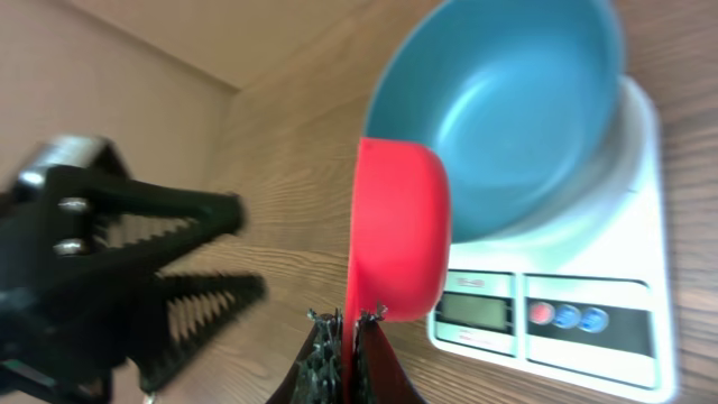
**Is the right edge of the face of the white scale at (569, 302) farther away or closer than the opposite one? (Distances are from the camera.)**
Closer.

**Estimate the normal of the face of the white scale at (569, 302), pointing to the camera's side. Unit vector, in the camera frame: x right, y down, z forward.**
(-0.74, -0.14, -0.66)

